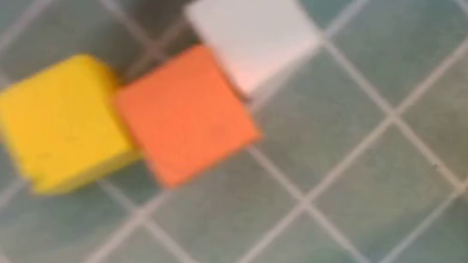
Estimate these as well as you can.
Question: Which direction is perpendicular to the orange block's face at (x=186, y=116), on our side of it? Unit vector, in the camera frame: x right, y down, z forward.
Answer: (-0.08, -0.07, -0.99)

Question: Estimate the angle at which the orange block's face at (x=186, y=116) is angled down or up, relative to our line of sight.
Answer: 5° up

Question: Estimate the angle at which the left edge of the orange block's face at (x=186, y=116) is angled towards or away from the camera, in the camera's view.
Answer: 8° away

